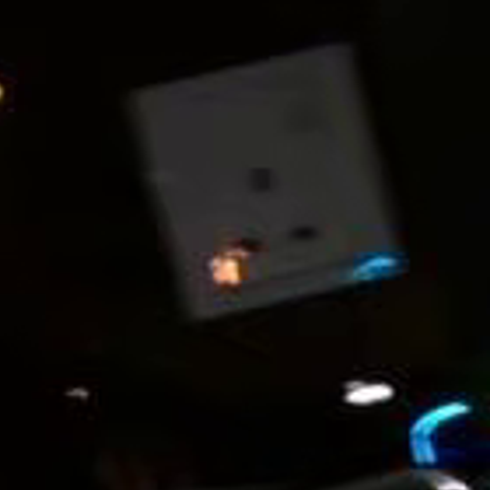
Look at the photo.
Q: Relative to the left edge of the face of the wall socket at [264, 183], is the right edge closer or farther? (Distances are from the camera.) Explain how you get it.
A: Normal (right, down, forward): [-0.31, -0.18, -0.93]
Result: Closer
